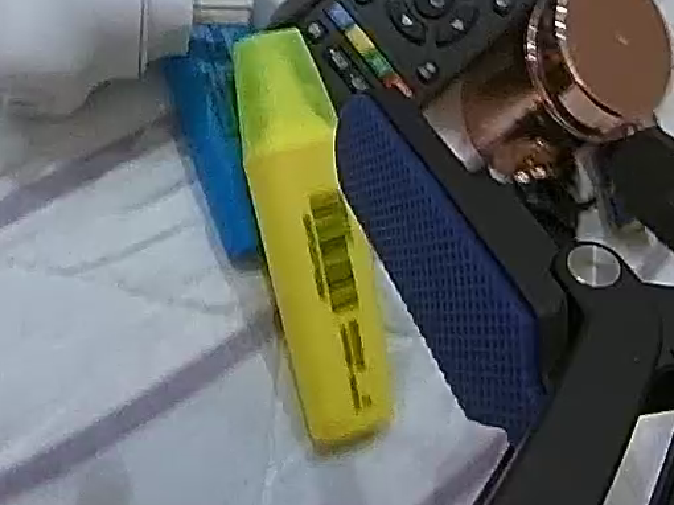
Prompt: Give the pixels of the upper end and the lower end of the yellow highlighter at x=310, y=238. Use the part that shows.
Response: x=257, y=34 and x=352, y=441

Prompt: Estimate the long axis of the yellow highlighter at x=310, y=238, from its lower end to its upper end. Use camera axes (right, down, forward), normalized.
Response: (-0.26, -0.96, -0.02)

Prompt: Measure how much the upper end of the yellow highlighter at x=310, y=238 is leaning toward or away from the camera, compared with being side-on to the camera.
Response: 0 deg

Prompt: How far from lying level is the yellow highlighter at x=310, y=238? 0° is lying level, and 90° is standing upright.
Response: 11 deg

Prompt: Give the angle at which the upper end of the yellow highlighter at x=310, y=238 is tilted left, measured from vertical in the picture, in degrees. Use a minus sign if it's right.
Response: 13

